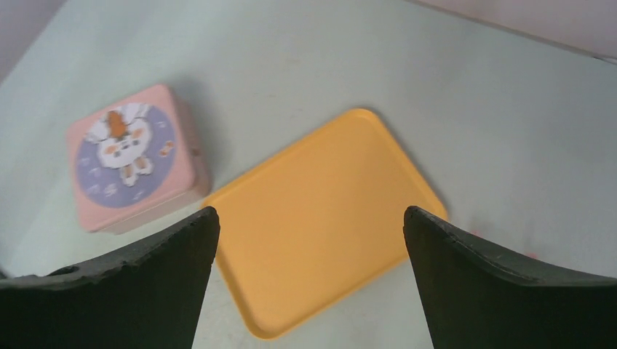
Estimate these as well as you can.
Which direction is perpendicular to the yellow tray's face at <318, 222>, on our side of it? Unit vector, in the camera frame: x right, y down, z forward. (-0.16, -0.26, -0.95)
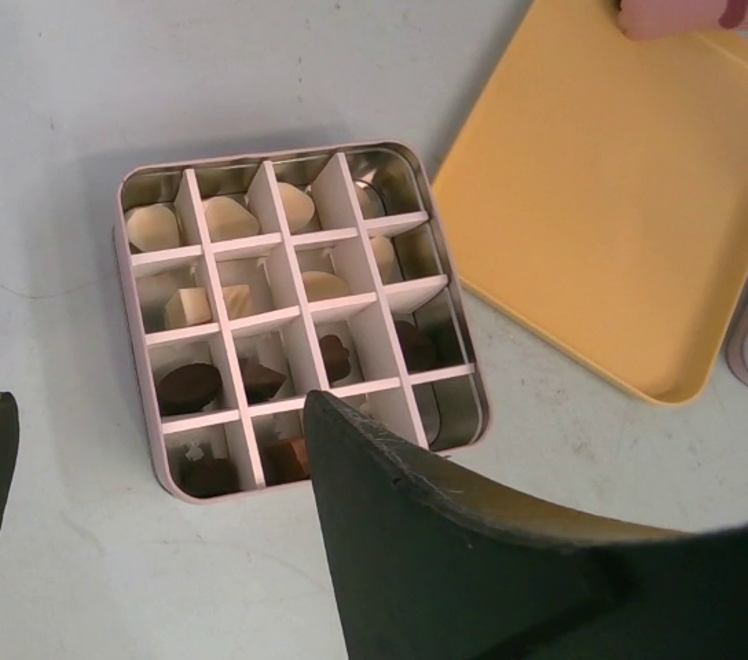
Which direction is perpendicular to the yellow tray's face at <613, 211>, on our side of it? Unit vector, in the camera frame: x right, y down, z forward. (0.43, -0.21, -0.88)
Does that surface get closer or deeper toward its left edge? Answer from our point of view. closer
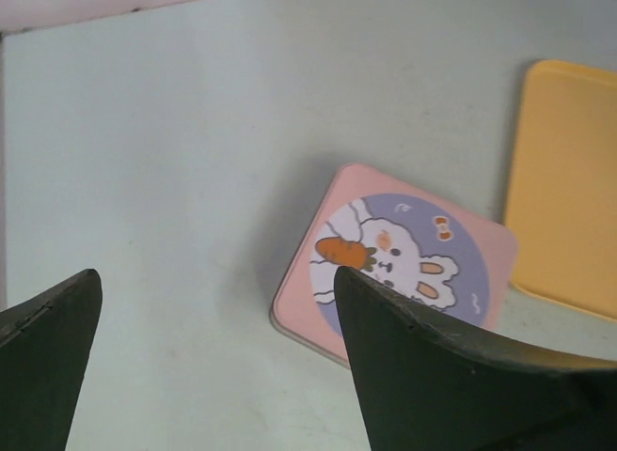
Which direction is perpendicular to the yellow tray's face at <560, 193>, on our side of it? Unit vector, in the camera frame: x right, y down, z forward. (0.16, -0.32, -0.93)
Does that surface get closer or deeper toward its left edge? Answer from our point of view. closer
